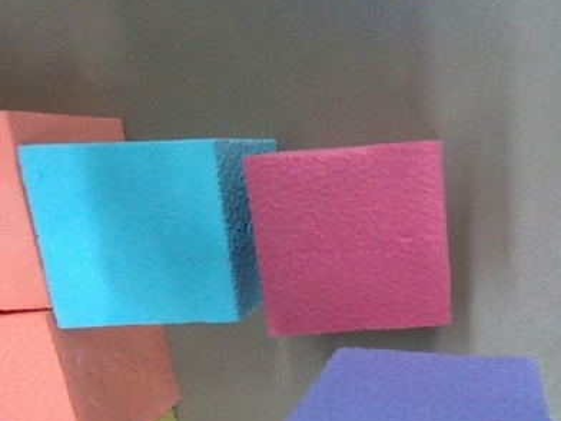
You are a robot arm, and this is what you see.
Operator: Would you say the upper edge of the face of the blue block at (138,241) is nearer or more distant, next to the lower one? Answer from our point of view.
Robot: nearer
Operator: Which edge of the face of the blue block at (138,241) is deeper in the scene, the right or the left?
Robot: left
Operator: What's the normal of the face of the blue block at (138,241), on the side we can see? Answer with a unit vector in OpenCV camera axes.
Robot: x=-0.28, y=0.10, z=-0.95
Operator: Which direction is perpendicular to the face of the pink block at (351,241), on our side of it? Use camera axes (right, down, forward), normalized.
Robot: x=-0.26, y=0.12, z=-0.96
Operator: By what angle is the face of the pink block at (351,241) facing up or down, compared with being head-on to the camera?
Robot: down by 10 degrees
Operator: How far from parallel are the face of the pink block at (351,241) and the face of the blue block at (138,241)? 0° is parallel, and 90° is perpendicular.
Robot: 2 degrees
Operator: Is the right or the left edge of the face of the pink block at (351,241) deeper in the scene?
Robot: left
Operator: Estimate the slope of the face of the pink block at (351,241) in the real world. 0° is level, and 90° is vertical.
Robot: 2 degrees
